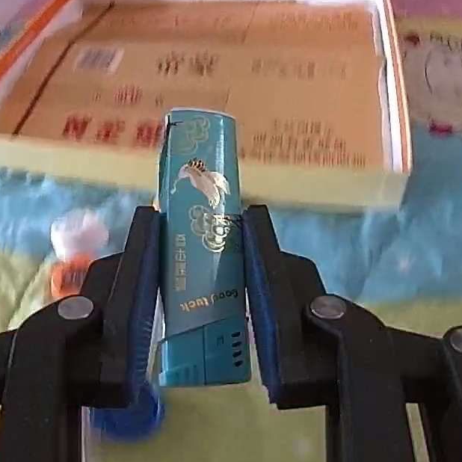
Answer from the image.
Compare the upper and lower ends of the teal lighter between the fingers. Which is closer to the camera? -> Lower.
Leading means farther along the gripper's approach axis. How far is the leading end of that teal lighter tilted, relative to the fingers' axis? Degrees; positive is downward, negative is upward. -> -41
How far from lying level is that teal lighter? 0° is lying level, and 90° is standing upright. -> 16°.
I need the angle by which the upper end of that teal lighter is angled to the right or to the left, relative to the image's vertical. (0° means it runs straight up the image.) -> Left by 2°.
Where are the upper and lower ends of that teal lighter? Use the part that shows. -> [197, 109] and [208, 386]
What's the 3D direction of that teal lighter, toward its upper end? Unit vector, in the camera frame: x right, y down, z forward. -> x=-0.06, y=-0.95, z=0.31
